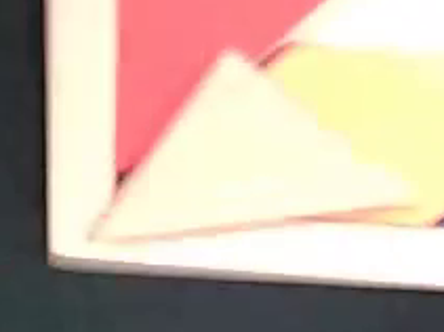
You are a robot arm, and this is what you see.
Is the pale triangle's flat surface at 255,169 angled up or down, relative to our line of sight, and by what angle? down by 15 degrees
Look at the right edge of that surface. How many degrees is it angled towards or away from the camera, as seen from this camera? away by 3 degrees
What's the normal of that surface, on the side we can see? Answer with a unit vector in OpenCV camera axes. x=0.01, y=0.26, z=-0.96
